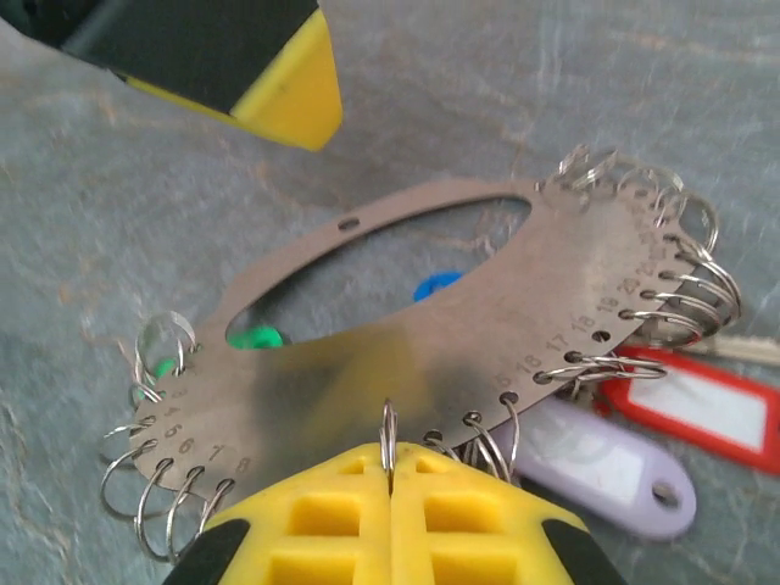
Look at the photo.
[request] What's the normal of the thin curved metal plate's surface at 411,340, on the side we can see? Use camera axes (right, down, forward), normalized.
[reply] x=-0.26, y=-0.79, z=-0.56
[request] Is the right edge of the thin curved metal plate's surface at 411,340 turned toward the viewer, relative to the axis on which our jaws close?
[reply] Yes.
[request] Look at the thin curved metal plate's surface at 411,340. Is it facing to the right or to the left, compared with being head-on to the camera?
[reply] Left.
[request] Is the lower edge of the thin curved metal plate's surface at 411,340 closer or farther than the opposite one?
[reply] Closer.
